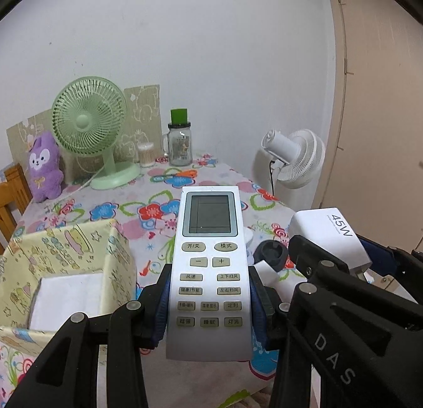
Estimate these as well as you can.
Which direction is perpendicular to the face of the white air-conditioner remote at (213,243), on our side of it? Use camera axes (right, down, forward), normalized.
(0.00, -0.70, -0.72)
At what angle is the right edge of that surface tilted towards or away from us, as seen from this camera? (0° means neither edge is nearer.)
0 degrees
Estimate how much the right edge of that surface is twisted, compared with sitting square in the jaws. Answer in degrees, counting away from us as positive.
-2
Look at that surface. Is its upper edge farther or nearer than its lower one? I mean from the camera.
farther
